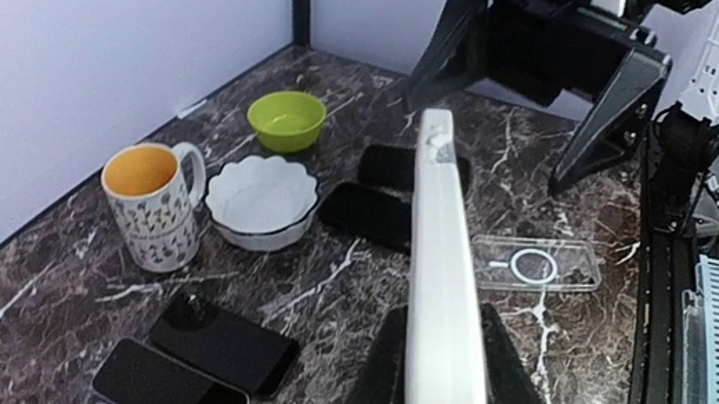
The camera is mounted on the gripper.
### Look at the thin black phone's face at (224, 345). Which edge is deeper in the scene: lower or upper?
the upper edge

